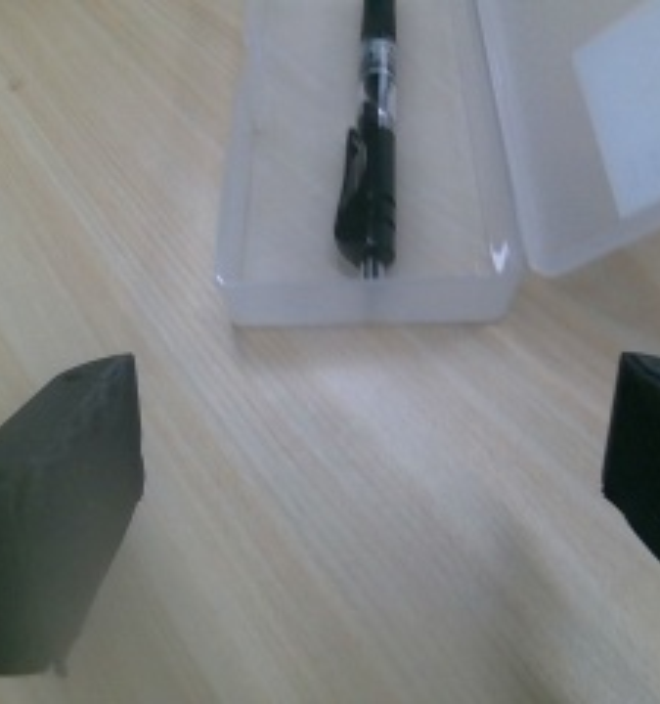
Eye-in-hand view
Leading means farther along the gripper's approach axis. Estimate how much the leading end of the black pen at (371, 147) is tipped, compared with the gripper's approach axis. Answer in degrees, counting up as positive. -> 43
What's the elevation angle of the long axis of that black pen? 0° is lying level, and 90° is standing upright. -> 0 deg
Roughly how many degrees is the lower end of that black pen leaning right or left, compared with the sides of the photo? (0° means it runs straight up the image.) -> 5 deg left
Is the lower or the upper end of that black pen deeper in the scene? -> the upper end
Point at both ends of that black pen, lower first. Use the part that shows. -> (359, 276) and (384, 1)
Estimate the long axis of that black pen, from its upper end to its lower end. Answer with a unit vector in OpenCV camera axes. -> (-0.10, 0.87, -0.48)
